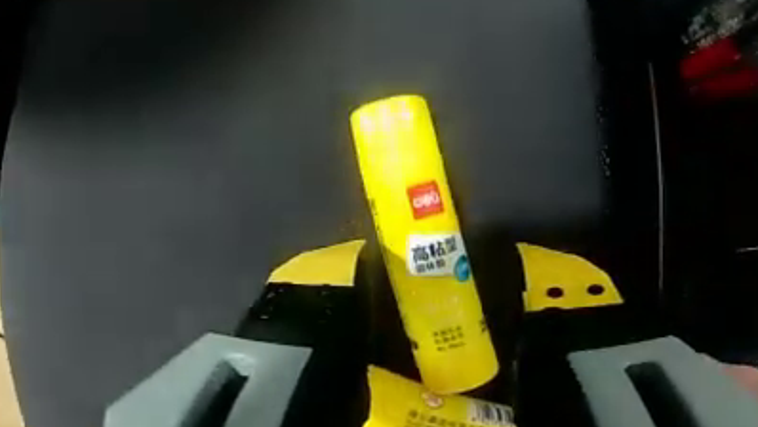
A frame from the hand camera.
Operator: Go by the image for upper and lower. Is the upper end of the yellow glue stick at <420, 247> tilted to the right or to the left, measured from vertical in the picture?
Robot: to the left
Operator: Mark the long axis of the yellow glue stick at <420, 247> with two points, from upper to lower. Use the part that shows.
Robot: <381, 100> and <466, 390>
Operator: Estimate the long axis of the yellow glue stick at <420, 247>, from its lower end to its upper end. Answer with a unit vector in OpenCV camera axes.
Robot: x=-0.25, y=-0.97, z=-0.05
